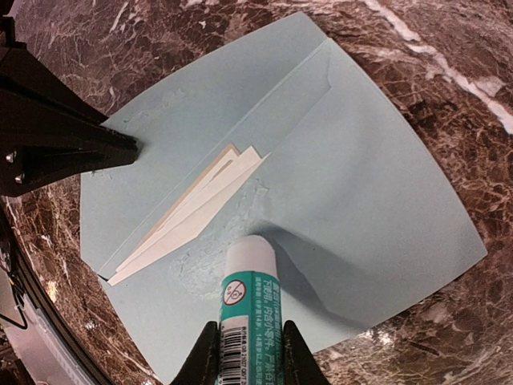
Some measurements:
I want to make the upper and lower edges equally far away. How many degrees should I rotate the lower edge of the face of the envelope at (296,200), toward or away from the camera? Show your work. Normal (right, down, forward): x=-0.39, y=0.10, z=-0.92
Result: turn it toward the camera by 7 degrees
